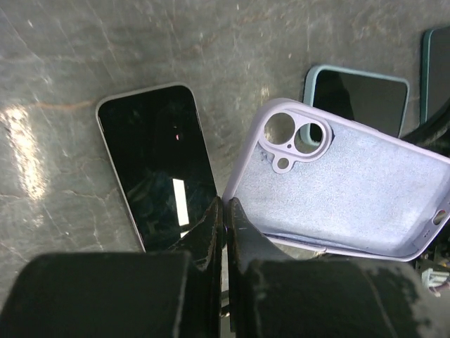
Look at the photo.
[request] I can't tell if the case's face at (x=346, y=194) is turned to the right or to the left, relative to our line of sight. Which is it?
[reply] Right
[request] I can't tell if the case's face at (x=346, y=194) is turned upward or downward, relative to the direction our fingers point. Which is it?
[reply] Up
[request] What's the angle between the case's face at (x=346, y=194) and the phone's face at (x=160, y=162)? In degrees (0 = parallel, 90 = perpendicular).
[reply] 17 degrees
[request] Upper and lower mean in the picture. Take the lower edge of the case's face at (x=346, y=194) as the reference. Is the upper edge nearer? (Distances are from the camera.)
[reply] Yes
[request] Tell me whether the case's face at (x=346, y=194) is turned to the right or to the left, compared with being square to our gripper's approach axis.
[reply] Right
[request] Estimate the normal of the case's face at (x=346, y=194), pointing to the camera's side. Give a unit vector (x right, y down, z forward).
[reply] (0.23, 0.39, -0.89)
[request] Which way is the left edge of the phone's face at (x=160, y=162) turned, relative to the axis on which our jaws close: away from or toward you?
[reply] Toward
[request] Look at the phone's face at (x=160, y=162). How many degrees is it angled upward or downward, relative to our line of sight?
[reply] Down by 10 degrees
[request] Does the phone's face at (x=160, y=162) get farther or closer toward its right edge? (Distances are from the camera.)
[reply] Farther
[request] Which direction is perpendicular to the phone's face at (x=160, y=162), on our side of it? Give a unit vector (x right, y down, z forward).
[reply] (0.45, 0.20, -0.87)
